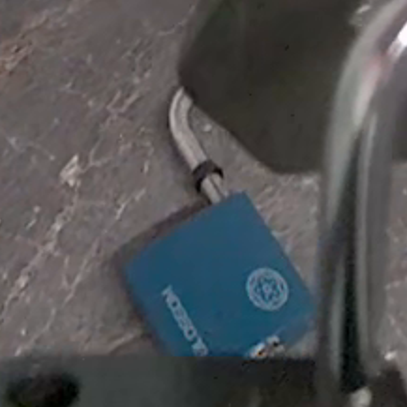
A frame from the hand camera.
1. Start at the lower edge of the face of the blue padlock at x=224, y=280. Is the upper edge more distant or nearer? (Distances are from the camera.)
More distant.
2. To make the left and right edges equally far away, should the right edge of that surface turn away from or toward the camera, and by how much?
0°.
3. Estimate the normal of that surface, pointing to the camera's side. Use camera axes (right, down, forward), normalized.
(0.00, -0.49, -0.87)
